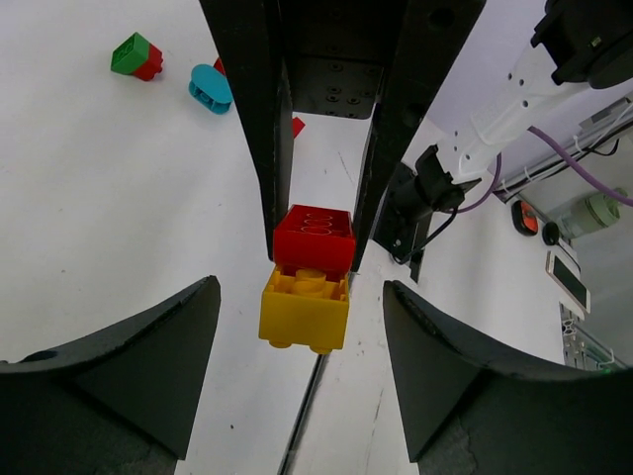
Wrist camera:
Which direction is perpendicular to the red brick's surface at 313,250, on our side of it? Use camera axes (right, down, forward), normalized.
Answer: [-0.06, 0.38, -0.92]
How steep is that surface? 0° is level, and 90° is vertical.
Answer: 59°
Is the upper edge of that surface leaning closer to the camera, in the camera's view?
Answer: yes
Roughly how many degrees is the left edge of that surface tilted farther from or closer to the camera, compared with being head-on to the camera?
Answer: 4° farther
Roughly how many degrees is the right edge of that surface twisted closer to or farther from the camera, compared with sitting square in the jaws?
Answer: 3° closer
